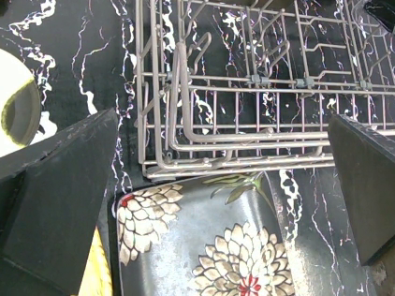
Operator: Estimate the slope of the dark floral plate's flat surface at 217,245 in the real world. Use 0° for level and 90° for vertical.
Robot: 3 degrees
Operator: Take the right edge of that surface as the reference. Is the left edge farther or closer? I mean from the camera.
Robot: Closer
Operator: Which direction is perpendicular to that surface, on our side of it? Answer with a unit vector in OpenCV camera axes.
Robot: x=0.27, y=-0.19, z=-0.94
